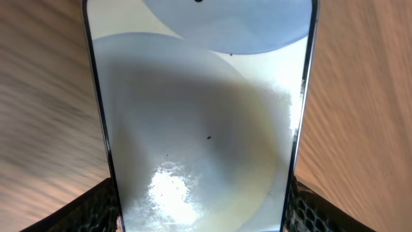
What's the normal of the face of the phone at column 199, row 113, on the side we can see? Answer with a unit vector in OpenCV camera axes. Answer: [0.03, 0.30, -0.95]
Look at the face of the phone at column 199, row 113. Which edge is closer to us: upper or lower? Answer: upper
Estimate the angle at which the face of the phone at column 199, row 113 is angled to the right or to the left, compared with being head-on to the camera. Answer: 0 degrees
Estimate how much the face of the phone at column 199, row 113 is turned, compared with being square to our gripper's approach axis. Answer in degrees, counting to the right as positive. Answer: 2
